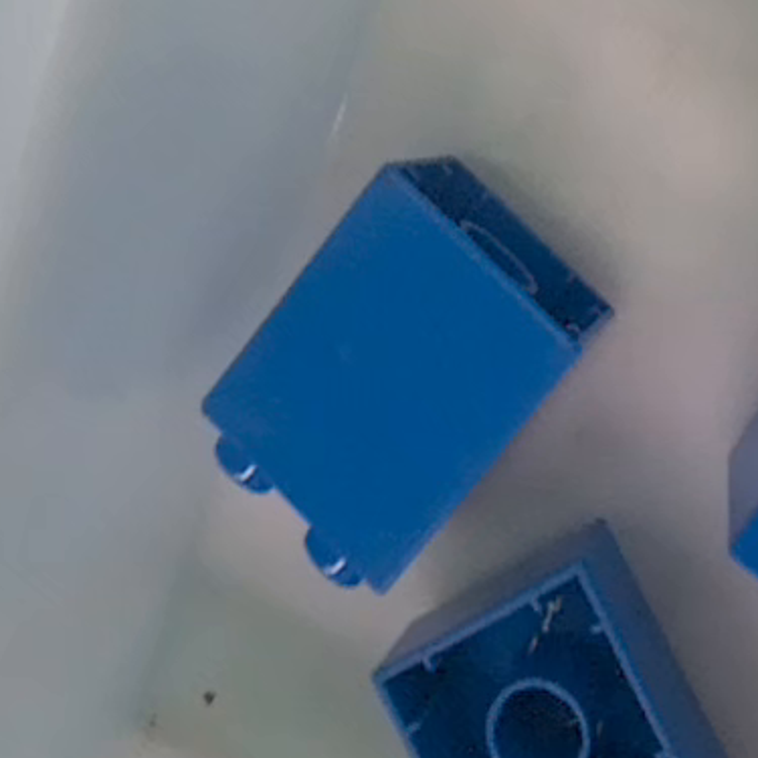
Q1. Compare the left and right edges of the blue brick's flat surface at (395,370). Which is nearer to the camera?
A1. Right.

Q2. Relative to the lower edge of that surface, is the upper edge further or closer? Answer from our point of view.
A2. Closer.

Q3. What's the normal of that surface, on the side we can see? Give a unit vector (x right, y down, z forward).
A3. x=-0.29, y=0.16, z=-0.94

